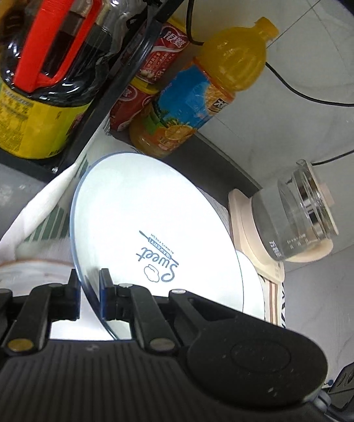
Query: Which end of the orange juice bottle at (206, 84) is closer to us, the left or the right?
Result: right
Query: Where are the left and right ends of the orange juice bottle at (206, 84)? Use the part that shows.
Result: (140, 151) and (270, 22)
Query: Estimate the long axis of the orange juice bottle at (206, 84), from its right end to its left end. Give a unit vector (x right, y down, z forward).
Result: (-0.71, 0.46, 0.54)
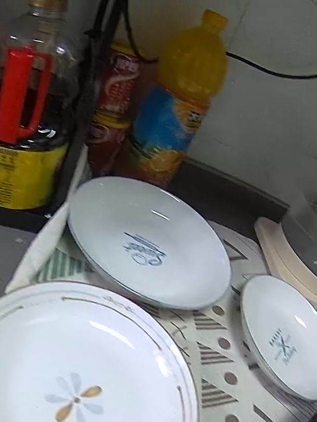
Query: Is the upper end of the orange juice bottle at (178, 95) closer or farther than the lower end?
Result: closer
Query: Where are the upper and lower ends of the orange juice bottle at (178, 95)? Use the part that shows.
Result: (214, 11) and (140, 181)
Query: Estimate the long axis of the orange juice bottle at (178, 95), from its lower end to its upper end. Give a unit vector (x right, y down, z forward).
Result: (0.43, -0.79, -0.44)
